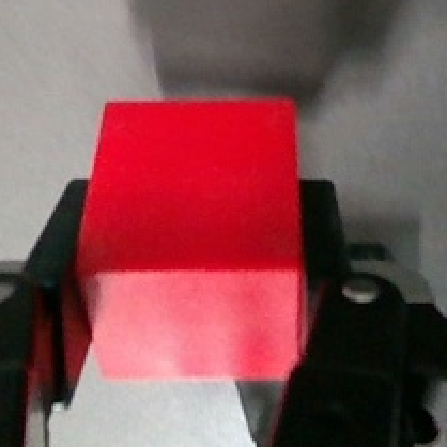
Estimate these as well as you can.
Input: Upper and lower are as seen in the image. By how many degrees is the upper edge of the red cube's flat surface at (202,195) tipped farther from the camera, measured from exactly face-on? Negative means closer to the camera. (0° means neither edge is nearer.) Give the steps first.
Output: Normal (right, down, forward): [-0.03, -0.50, -0.86]
Result: 32
